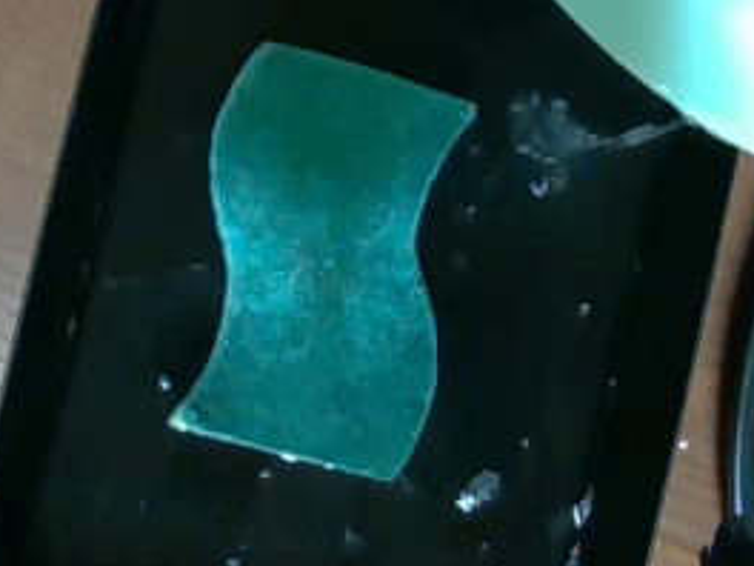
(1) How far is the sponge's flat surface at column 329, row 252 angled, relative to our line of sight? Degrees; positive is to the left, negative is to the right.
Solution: -4
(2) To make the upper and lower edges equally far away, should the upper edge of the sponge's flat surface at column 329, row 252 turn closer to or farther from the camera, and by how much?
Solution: Turn it 2° closer to the camera
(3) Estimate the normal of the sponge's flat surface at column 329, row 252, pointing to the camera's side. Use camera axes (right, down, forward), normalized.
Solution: x=0.12, y=-0.01, z=-0.99
